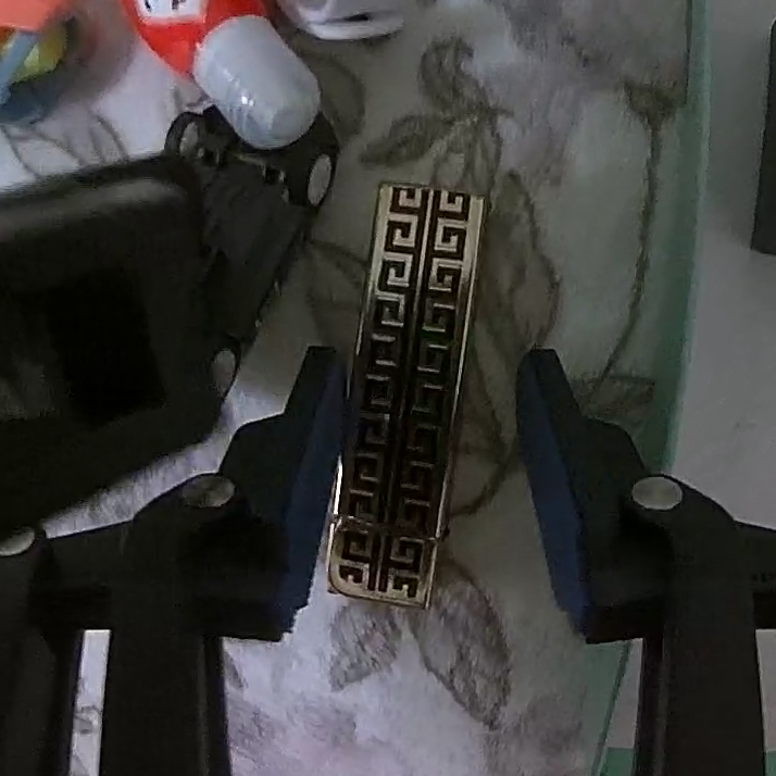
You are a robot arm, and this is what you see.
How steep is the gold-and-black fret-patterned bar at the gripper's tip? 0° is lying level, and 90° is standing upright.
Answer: 1°.
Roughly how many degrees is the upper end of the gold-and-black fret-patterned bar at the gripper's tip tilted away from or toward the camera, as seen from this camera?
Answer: Toward the camera by 8°.
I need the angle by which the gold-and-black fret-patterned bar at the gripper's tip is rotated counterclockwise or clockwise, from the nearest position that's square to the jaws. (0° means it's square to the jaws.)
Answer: Clockwise by 7°.
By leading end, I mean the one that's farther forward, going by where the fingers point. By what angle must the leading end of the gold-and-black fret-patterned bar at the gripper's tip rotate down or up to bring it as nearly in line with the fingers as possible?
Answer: Turn it down by 65°.
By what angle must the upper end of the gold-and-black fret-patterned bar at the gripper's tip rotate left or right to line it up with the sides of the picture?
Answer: Turn it left by 7°.
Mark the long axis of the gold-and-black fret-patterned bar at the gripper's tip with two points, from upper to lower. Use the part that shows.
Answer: (x=427, y=185) and (x=379, y=604)
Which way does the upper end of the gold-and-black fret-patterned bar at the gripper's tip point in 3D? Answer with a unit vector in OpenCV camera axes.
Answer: (0.12, -0.99, -0.11)
